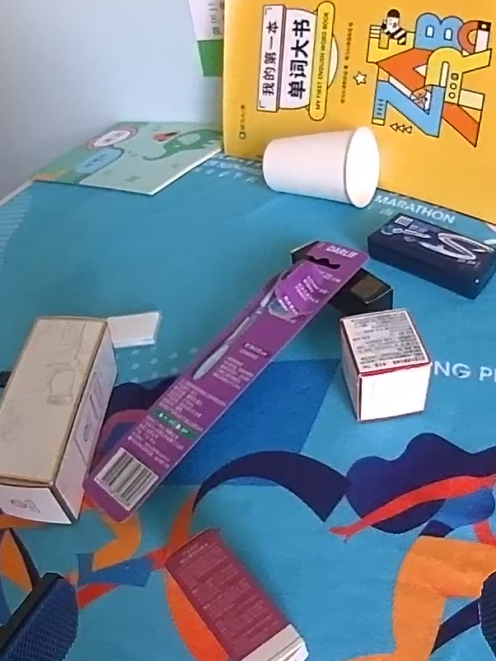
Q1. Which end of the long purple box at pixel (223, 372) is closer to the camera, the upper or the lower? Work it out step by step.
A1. Ends: lower (101, 510); upper (352, 239)
Axis, upper to lower (right, down, forward): x=-0.64, y=0.67, z=-0.38
Result: lower

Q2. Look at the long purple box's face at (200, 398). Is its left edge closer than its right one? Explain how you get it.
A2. Normal (right, down, forward): x=-0.25, y=-0.67, z=-0.70
Result: no

